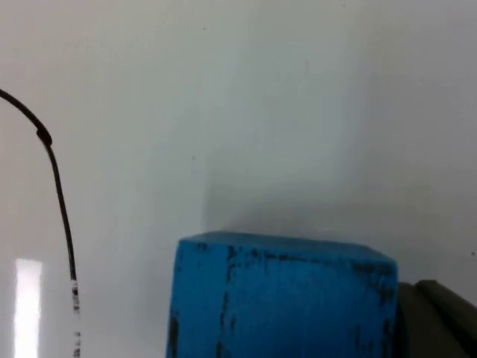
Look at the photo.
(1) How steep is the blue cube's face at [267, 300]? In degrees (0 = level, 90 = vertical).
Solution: 3 degrees
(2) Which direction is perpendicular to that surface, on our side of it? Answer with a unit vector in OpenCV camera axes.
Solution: [-0.17, -0.14, -0.98]
